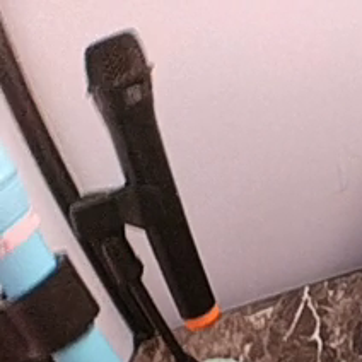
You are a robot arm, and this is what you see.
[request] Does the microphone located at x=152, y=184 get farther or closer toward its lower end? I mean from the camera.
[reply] Farther.
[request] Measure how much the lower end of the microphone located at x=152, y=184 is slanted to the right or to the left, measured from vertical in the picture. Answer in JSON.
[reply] {"direction": "right", "degrees": 20}
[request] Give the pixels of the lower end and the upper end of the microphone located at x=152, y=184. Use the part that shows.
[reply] x=208, y=326 and x=106, y=38
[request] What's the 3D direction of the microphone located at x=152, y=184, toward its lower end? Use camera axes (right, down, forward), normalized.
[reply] (0.34, 0.89, 0.29)
